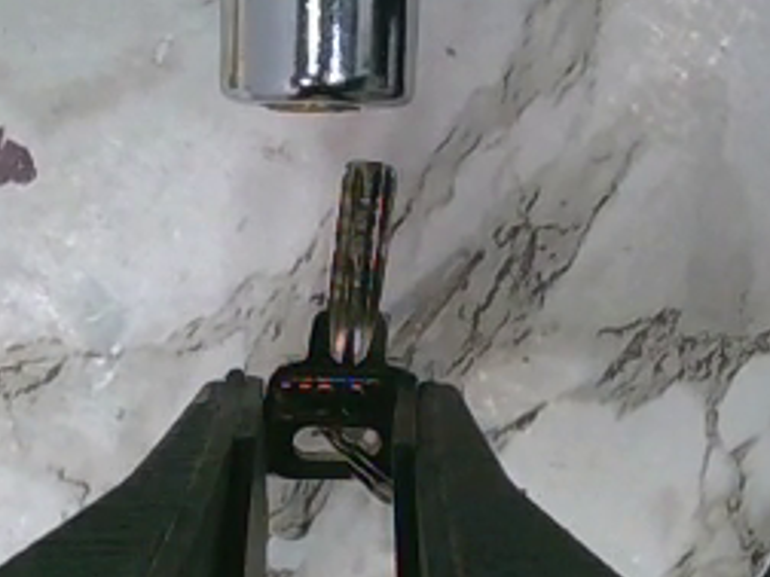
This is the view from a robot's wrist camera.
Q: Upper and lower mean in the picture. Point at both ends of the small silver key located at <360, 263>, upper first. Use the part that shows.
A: <369, 161> and <351, 365>
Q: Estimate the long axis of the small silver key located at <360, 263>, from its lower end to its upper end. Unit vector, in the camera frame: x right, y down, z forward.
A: (0.06, -0.82, 0.57)
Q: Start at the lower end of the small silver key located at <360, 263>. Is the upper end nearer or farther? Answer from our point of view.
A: farther
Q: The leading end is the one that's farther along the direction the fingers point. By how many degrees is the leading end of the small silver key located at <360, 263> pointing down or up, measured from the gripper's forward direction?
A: 4 degrees up
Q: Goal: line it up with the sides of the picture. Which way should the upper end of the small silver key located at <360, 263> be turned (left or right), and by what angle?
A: turn it 5 degrees left
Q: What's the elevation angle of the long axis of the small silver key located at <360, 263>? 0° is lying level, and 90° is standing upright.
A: 45 degrees
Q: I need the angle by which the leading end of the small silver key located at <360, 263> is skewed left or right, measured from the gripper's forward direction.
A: 3 degrees right
